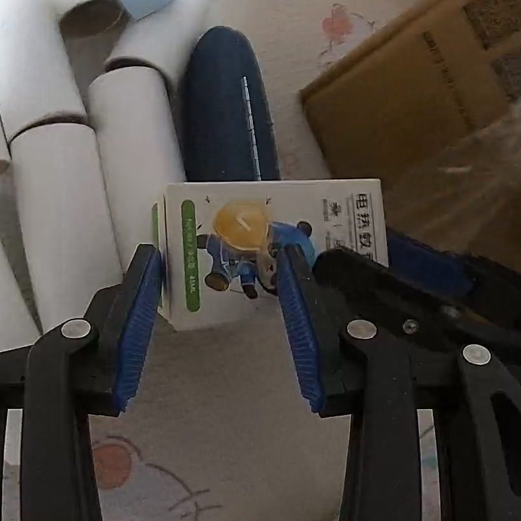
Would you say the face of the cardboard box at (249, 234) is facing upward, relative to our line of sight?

Yes.

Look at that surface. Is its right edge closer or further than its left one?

Further.

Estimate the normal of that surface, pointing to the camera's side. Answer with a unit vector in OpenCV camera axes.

x=0.36, y=-0.10, z=-0.93

